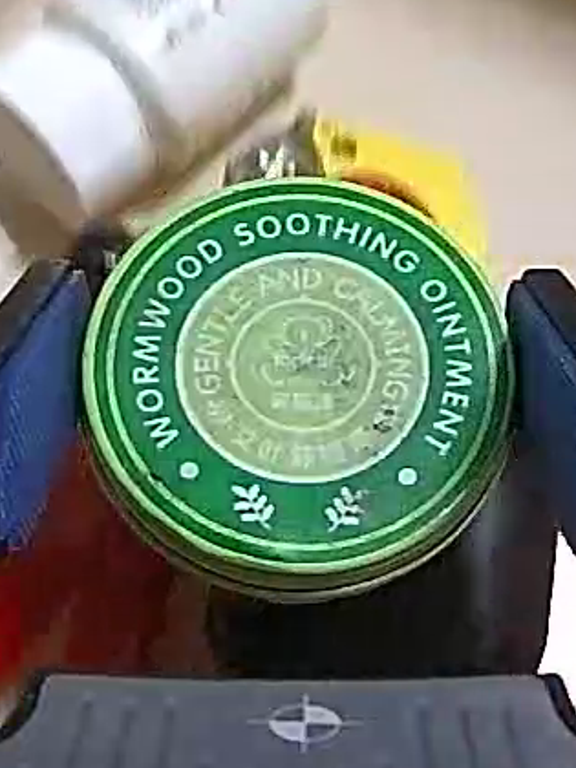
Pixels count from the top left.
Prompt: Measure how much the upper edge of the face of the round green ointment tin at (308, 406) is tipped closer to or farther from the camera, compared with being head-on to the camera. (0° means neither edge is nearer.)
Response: Farther by 18°.

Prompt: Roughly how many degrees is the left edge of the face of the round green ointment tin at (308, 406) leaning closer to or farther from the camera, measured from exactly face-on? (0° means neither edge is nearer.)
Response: Closer by 2°.

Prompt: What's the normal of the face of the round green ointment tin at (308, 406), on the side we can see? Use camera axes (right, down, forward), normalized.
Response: [0.01, -0.32, -0.95]

